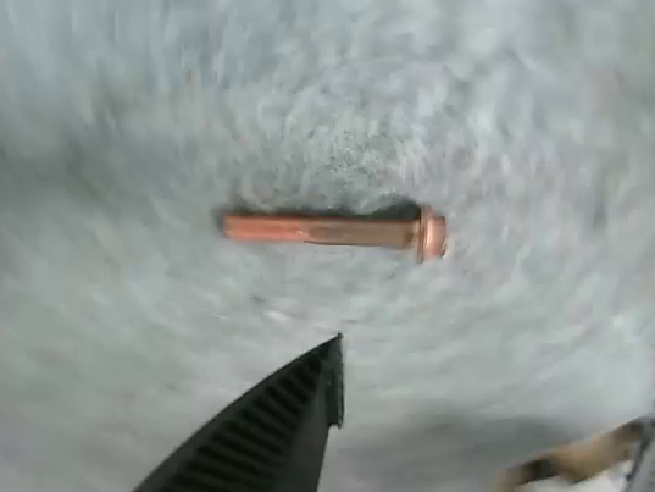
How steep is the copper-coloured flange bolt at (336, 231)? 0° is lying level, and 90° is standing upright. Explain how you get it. Ends: right (446, 237); left (222, 225)
Axis, left to right (right, down, forward): (1.00, 0.05, -0.01)
Up: (-0.04, 0.47, -0.88)
Result: 0 deg.
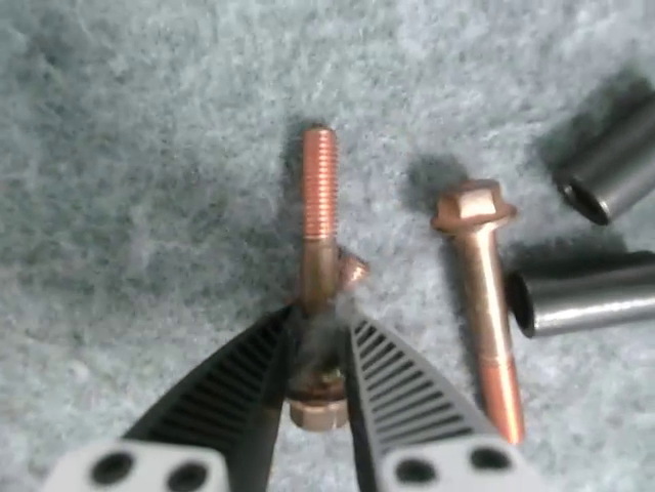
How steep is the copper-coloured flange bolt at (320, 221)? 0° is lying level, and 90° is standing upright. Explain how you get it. Ends: upper (319, 127); lower (322, 314)
Axis, lower to upper (right, down, forward): (-0.02, -1.00, -0.02)
Up: (-0.02, 0.21, -0.98)
Result: 11 deg.
